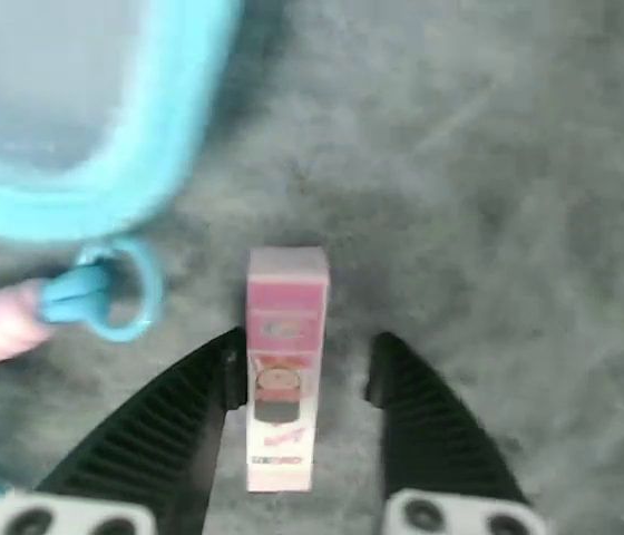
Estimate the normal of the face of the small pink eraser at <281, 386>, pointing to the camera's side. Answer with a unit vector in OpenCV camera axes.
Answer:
(0.02, 0.49, -0.87)
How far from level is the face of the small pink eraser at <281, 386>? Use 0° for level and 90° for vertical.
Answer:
5°
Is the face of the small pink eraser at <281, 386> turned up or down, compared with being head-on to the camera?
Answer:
down
